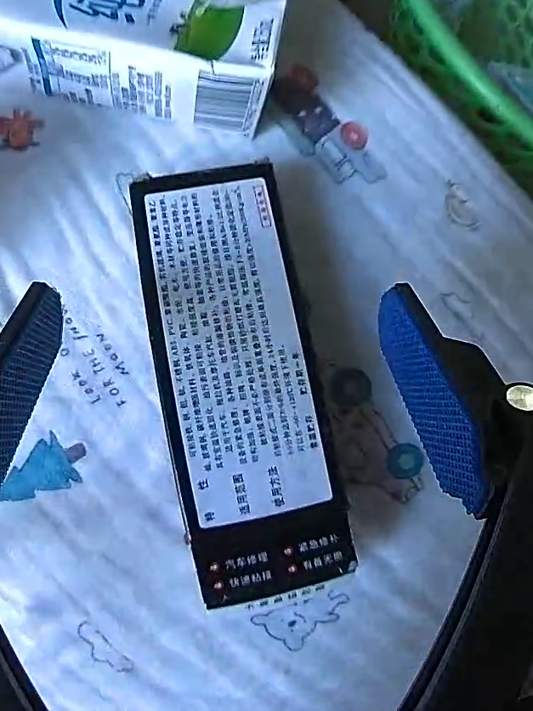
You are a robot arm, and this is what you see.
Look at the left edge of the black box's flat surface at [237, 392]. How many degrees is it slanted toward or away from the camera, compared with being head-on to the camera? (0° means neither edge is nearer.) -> Toward by 8 degrees
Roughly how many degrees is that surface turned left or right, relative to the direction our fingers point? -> Right by 7 degrees
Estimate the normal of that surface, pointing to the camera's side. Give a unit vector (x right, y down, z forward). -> [0.18, -0.14, -0.97]
